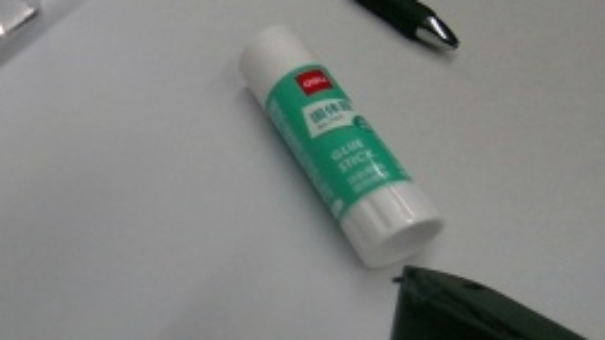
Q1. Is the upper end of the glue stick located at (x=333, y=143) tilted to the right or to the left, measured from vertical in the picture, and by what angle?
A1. 35° left

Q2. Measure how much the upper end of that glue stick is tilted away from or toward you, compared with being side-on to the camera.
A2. 33° away

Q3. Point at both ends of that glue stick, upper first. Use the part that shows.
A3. (x=256, y=36) and (x=411, y=253)

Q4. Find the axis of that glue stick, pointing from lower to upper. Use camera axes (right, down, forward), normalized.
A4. x=-0.46, y=-0.72, z=0.52

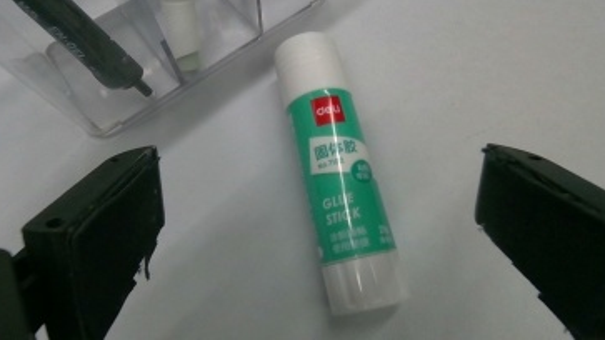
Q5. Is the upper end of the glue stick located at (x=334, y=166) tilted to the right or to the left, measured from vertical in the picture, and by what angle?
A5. 15° left

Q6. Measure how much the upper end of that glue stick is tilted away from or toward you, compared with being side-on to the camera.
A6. 19° away

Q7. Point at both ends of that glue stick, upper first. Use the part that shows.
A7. (x=299, y=34) and (x=373, y=309)

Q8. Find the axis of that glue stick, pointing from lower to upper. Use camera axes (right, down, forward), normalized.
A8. x=-0.22, y=-0.93, z=0.29

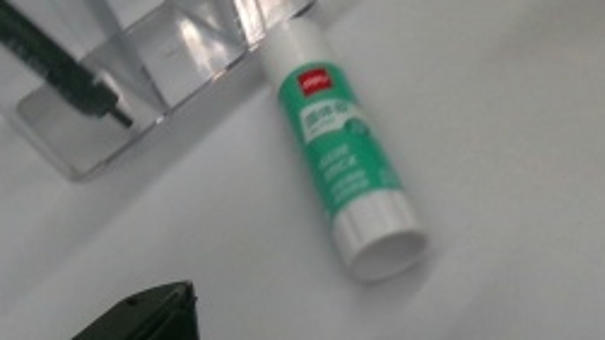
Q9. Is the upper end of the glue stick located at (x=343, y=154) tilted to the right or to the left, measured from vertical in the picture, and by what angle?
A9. 24° left

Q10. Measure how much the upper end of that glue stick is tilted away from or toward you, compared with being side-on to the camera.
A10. 42° away

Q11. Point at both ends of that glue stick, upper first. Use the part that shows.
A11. (x=284, y=21) and (x=396, y=274)

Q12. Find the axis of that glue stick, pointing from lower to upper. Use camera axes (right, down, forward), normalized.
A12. x=-0.27, y=-0.72, z=0.63

